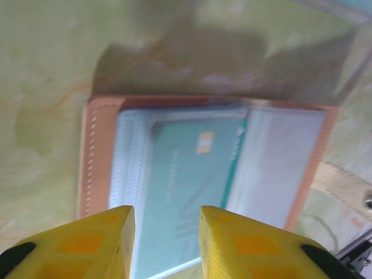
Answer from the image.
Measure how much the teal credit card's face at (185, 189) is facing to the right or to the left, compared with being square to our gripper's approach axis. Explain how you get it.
Normal (right, down, forward): x=0.54, y=0.40, z=-0.74
Fingers: x=-0.05, y=-0.54, z=0.84
Result: 30 degrees right

